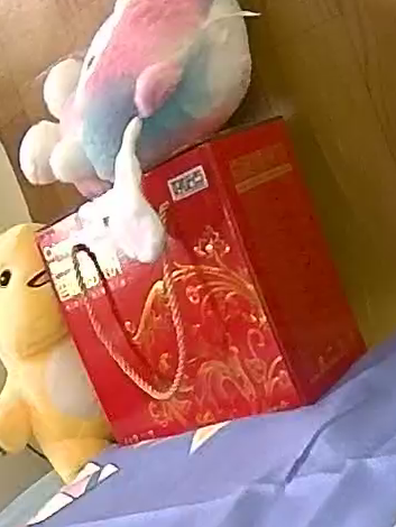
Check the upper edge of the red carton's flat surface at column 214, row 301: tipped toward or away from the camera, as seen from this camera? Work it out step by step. Normal (right, down, forward): x=-0.59, y=0.29, z=-0.76
Result: Toward
